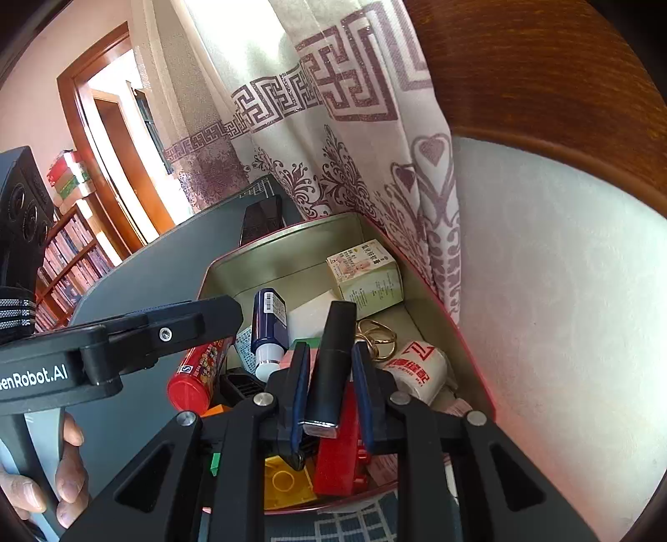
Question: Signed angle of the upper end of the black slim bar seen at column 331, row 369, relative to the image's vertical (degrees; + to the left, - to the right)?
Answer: -13

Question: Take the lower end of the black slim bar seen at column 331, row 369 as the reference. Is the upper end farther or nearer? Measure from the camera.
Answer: farther

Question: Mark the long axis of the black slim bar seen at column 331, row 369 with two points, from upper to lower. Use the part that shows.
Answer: column 347, row 301 and column 315, row 436

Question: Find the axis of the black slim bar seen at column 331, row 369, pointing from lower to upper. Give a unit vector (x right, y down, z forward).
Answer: [0.18, -0.57, 0.80]

